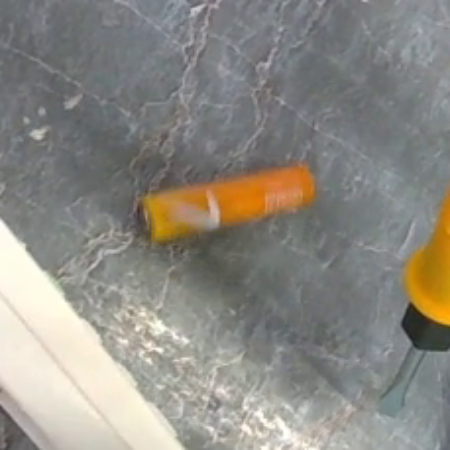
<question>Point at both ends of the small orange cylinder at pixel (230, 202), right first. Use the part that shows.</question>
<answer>(314, 184) and (144, 220)</answer>
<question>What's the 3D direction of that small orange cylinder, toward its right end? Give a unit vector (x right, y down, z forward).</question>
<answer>(0.89, -0.21, 0.40)</answer>
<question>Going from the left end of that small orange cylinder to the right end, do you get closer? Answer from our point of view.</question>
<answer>No.</answer>
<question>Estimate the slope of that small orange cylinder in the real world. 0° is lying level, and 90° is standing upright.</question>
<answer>3 degrees.</answer>
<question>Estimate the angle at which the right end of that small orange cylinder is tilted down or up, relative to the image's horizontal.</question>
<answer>Up by 12 degrees.</answer>
